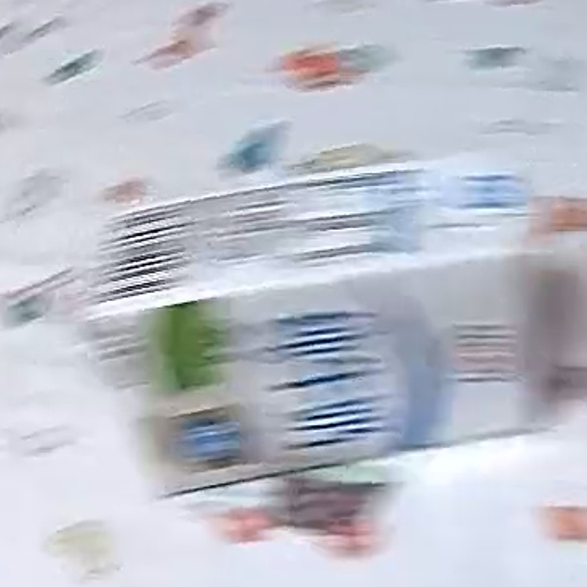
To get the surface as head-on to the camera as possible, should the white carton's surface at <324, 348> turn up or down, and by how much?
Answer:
Turn it 43 deg up
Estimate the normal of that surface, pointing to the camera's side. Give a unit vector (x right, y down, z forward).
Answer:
[0.02, 0.65, -0.76]
